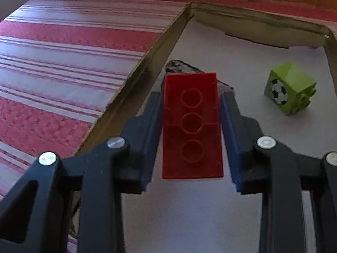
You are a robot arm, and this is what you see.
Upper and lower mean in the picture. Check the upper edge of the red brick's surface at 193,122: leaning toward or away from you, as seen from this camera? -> Away
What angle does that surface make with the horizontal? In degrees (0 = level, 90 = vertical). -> 20°
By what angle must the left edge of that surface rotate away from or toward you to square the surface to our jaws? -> Turn it 4° toward me
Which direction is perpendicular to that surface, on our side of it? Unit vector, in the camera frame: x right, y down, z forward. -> x=-0.15, y=-0.30, z=-0.94
